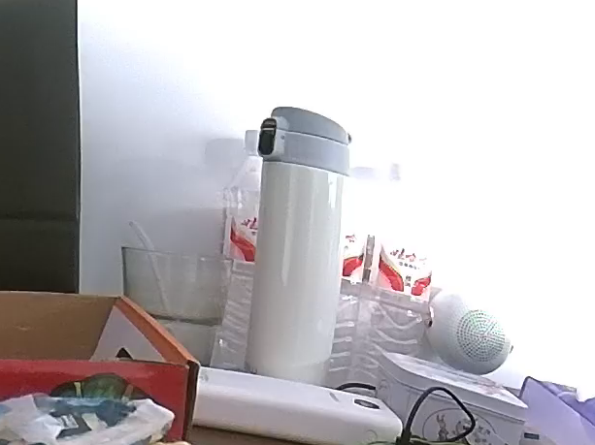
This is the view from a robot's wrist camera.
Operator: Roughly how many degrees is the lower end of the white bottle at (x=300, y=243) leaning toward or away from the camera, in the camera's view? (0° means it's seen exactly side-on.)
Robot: 1 degree away
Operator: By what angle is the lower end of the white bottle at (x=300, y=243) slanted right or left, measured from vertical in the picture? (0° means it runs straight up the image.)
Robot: 5 degrees left
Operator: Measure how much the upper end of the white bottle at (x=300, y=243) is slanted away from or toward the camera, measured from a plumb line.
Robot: 0 degrees
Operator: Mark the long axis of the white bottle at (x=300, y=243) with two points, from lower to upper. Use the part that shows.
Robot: (x=285, y=379) and (x=308, y=109)
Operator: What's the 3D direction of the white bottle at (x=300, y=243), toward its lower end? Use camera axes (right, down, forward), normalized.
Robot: x=-0.13, y=0.99, z=0.00
